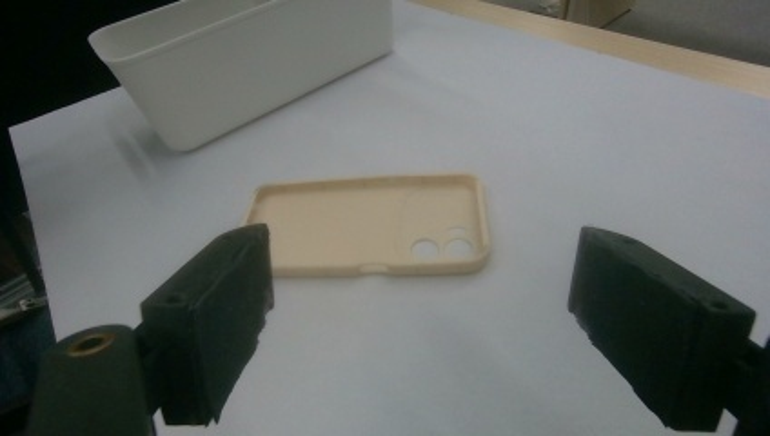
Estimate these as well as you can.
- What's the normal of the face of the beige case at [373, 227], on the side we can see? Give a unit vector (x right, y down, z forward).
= [-0.13, -0.67, -0.73]
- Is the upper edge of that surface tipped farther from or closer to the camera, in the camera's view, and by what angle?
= 41 deg farther from the camera
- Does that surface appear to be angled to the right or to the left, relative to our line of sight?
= to the left
